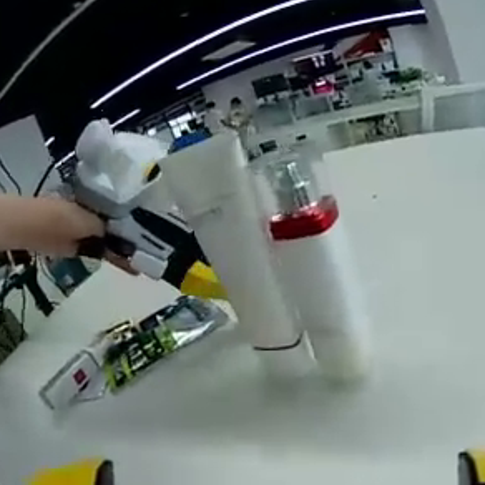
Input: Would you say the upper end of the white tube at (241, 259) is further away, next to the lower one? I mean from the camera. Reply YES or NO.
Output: NO
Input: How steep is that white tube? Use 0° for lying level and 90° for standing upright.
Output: 85°.
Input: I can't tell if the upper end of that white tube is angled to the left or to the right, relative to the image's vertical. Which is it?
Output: Left.
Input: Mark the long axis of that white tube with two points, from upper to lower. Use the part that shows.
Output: (195, 142) and (290, 376)
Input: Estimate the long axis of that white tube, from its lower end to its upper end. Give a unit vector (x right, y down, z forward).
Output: [-0.36, -0.91, -0.22]
